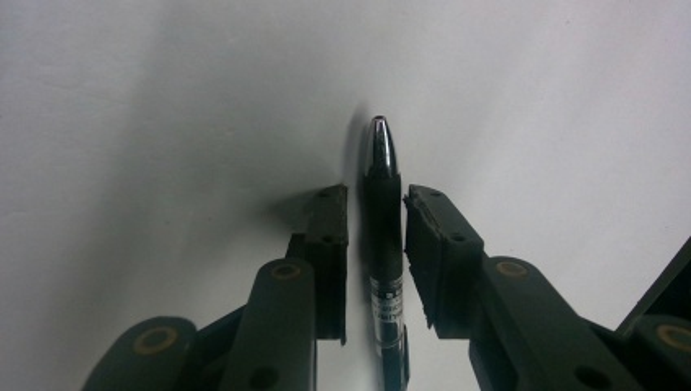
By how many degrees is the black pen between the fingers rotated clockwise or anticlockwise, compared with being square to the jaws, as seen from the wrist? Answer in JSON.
{"direction": "anticlockwise", "degrees": 6}
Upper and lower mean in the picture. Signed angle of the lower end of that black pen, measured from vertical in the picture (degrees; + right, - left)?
3
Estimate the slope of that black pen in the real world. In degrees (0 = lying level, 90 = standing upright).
2°
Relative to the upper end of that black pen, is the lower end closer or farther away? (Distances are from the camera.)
Farther away
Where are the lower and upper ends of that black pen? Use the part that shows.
(391, 390) and (378, 116)
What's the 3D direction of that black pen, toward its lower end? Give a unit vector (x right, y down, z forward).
(0.09, 0.86, 0.49)
